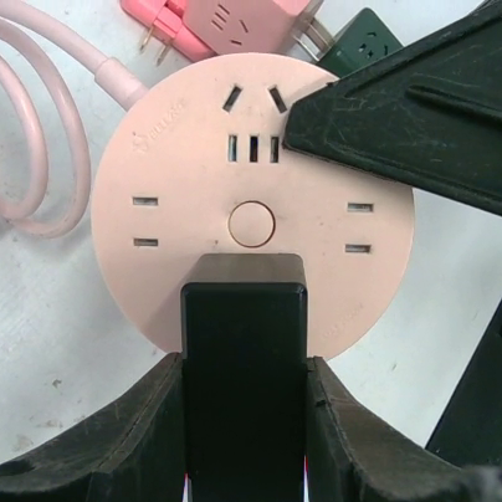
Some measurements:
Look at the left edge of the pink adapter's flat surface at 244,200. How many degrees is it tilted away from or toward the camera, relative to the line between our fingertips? 1° away from the camera
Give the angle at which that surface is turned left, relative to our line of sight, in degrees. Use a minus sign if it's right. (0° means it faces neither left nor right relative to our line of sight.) 4
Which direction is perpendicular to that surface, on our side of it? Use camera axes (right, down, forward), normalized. [-0.06, 0.08, -0.99]
